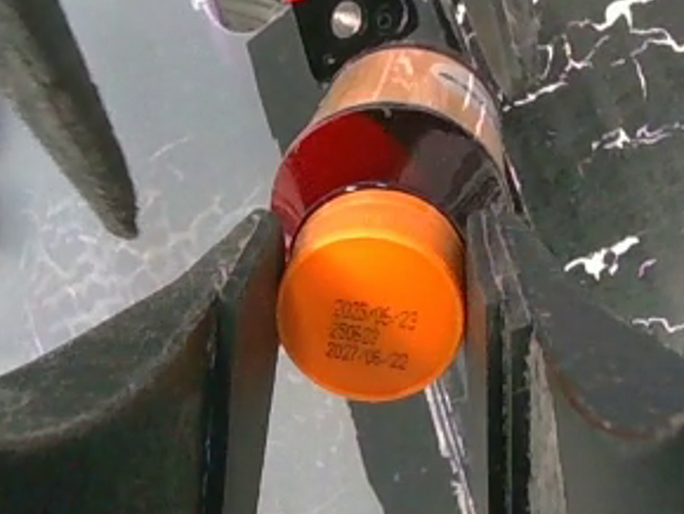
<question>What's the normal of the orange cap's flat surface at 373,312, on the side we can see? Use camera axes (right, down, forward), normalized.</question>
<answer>[-0.13, 0.42, -0.90]</answer>
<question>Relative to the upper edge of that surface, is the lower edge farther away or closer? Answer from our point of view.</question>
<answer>Farther away</answer>
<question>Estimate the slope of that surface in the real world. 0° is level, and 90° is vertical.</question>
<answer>42 deg</answer>
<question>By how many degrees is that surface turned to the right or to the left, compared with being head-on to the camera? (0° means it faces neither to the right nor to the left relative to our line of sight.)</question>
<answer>7 deg to the left</answer>
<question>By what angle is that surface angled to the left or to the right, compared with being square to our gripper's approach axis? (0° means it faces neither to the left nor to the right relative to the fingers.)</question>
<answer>5 deg to the left</answer>
